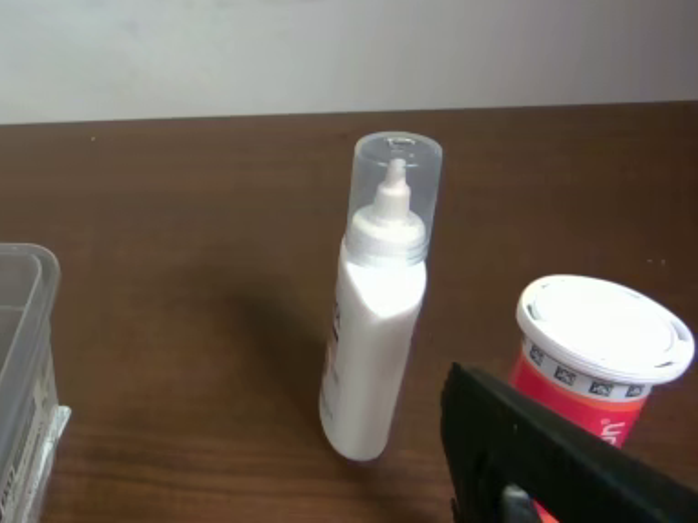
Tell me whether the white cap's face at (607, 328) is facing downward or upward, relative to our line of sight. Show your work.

Normal (right, down, forward): x=0.04, y=-0.80, z=-0.59
Result: up

